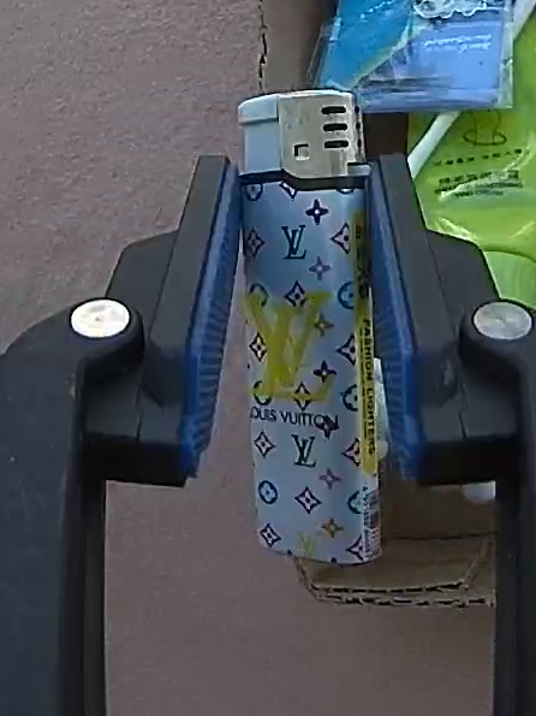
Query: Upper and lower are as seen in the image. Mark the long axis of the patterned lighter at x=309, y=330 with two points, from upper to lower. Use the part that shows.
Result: x=299, y=91 and x=318, y=565
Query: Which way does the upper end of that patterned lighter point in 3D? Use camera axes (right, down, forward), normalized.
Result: [-0.04, -0.98, -0.21]
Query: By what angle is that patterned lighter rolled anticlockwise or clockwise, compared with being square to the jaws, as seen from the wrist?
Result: 3 degrees anticlockwise.
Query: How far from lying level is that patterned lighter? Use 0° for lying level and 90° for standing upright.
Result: 16 degrees.
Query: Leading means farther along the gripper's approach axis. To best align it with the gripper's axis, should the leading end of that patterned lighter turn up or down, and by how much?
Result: Turn it 59 degrees down.
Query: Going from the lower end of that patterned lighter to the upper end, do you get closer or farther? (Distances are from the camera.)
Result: Closer.
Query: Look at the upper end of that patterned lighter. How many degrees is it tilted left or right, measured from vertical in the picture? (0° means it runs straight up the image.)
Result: 2 degrees left.
